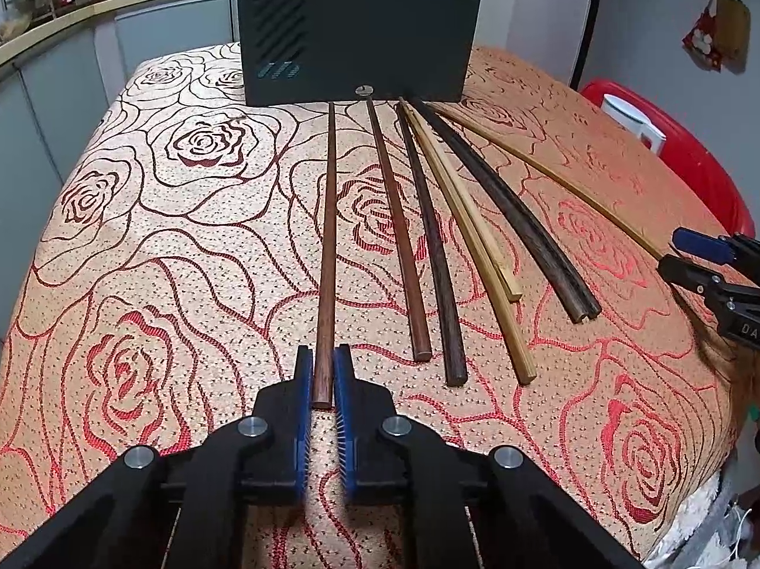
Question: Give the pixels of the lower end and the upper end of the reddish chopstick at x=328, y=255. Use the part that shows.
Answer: x=322, y=409 and x=333, y=102

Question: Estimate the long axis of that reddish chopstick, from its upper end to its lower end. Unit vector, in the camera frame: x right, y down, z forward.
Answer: [0.07, 0.77, -0.63]

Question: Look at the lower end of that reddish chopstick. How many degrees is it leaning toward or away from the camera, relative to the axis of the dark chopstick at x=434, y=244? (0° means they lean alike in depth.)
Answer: 1° toward the camera.

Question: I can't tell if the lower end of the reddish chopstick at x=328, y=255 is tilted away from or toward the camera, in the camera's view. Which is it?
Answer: Toward the camera.

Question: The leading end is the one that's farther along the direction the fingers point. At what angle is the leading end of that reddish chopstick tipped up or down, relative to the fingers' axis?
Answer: 33° up.

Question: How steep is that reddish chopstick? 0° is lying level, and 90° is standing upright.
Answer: 1°.

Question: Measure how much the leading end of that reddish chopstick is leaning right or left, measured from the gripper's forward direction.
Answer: 3° right.

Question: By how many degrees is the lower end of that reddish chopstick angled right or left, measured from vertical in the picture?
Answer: 2° left.

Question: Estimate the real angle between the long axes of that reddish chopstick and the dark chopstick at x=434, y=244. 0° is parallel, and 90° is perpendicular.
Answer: 2°.

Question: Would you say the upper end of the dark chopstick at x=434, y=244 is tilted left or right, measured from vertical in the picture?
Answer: Left.

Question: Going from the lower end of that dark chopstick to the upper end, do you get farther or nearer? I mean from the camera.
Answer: Farther.

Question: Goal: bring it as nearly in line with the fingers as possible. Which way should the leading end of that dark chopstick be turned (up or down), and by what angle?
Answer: Turn it 33° down.

